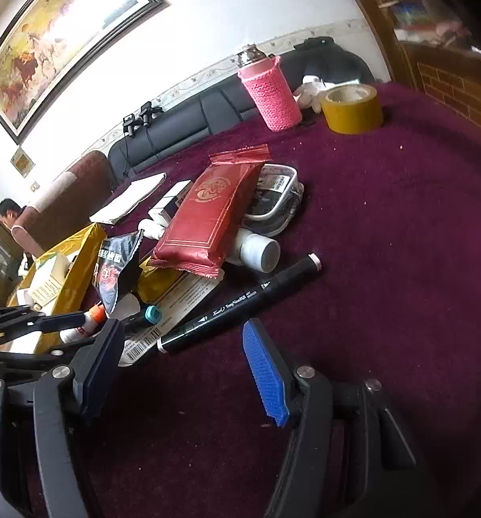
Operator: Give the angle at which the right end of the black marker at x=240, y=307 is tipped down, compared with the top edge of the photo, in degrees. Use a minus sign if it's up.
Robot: -29
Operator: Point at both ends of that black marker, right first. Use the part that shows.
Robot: x=320, y=259 and x=157, y=348
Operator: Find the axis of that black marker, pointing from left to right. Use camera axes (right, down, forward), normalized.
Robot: (0.87, -0.50, 0.02)
